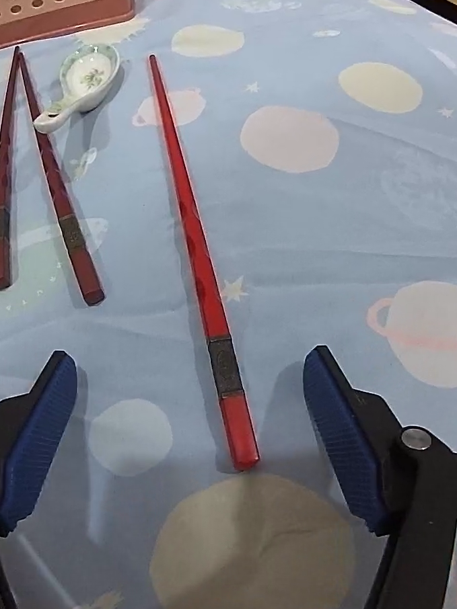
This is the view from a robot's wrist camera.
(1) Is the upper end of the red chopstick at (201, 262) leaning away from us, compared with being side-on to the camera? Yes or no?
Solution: yes
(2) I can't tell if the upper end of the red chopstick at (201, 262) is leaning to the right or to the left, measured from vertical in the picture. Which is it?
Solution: to the left
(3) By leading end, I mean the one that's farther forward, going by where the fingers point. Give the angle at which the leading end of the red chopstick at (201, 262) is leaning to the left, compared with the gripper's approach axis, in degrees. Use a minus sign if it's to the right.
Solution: 12
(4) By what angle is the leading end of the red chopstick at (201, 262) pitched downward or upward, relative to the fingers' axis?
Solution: 37° upward
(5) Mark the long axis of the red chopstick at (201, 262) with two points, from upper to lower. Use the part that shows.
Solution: (151, 54) and (249, 469)
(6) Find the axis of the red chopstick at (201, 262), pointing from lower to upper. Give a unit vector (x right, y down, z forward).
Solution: x=-0.22, y=-0.84, z=0.50
